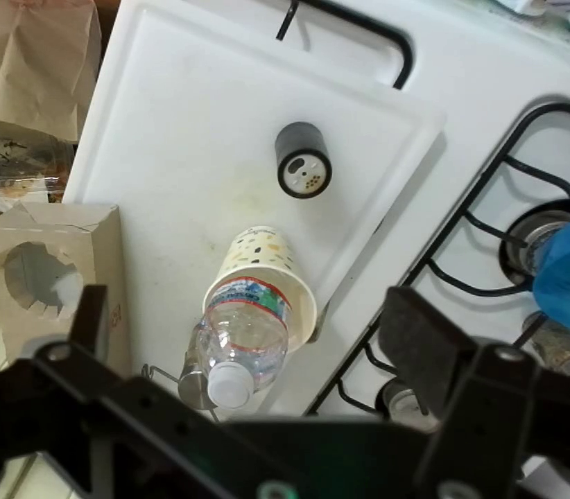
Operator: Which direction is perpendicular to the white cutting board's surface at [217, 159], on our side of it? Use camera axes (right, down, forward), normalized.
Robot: x=0.02, y=0.41, z=-0.91
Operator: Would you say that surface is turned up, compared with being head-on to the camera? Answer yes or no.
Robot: No.
